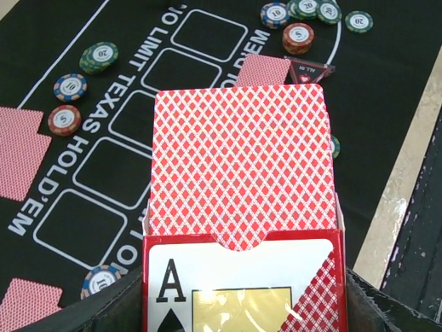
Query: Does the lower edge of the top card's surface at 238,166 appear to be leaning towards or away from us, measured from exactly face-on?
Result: Towards
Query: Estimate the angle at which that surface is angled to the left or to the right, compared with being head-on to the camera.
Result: 5° left
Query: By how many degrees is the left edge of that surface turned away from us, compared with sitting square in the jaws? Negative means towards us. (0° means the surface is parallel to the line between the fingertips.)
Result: 1
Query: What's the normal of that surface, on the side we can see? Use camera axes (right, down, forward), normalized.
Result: (-0.12, -0.44, -0.89)
